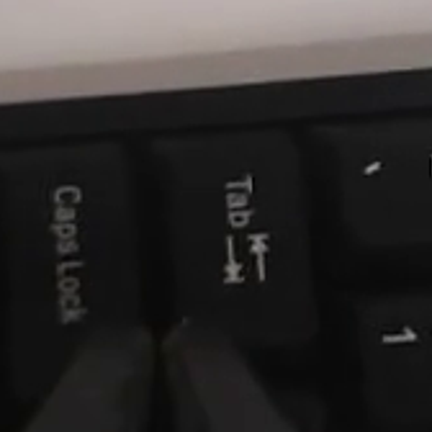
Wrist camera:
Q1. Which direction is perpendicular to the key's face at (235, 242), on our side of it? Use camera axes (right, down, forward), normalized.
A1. [0.06, -0.24, -0.97]

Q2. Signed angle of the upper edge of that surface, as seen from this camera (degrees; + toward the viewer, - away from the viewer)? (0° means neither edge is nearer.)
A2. -13

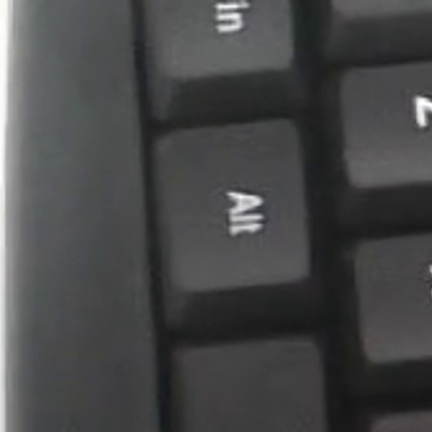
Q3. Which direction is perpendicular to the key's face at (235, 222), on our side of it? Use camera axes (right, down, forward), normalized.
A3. [-0.40, -0.34, -0.85]

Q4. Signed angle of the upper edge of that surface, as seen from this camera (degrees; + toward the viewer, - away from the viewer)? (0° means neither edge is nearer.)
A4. -22

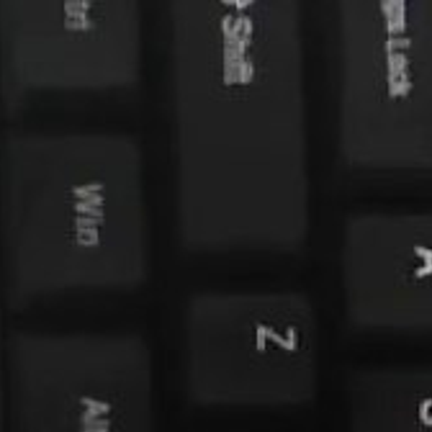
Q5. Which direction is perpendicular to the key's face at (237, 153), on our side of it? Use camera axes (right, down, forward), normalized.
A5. [-0.17, -0.28, -0.94]

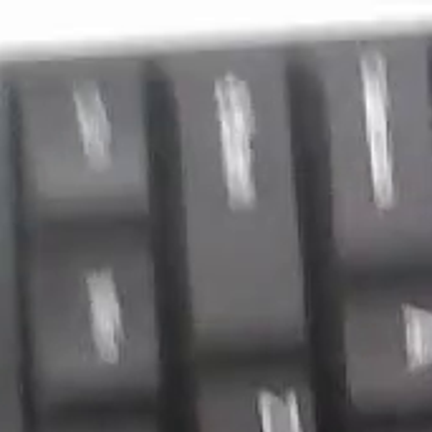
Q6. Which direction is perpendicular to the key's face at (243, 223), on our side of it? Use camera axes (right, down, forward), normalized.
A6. [-0.20, -0.42, -0.89]

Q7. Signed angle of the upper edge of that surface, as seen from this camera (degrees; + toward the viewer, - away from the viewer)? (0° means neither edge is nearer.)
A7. -25

